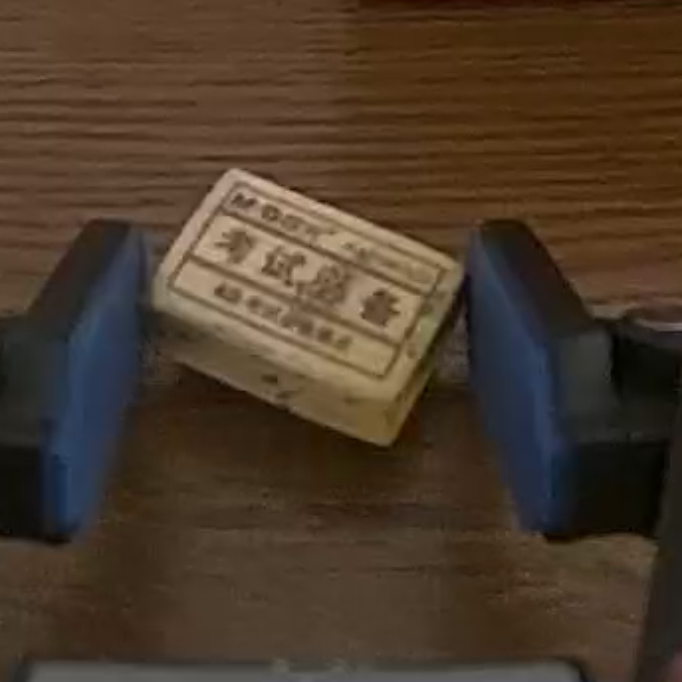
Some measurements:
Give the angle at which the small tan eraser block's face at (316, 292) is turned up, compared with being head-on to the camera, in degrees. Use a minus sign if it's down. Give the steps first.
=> Normal (right, down, forward): x=0.02, y=-0.35, z=-0.93
Result: 23
